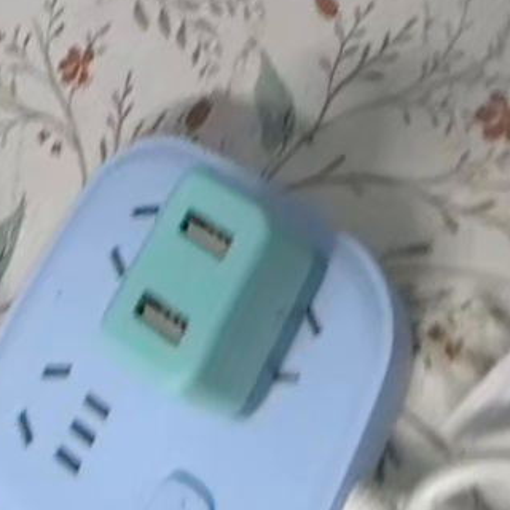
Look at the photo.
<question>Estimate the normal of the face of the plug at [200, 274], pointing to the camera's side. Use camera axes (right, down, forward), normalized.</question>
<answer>[-0.27, -0.15, -0.95]</answer>
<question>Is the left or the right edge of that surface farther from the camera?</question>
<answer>left</answer>
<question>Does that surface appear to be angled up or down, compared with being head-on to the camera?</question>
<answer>up</answer>
